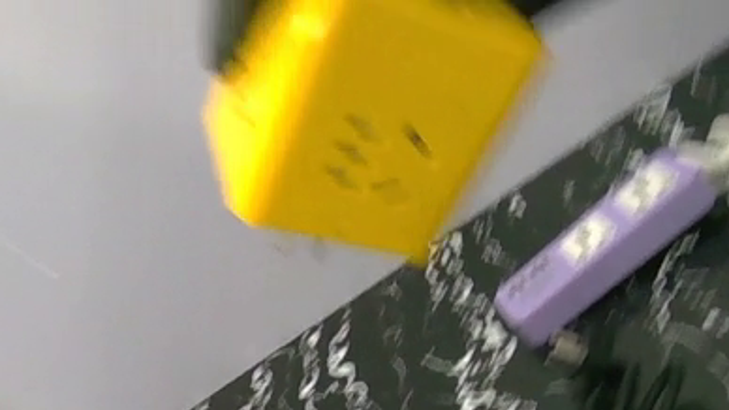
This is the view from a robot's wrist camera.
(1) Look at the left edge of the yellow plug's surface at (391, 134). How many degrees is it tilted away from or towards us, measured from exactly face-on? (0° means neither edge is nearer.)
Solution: Towards by 17 deg
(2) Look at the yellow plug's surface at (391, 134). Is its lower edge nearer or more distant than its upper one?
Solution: More distant
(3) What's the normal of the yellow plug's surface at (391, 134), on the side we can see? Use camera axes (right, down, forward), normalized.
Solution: x=0.23, y=0.51, z=-0.83
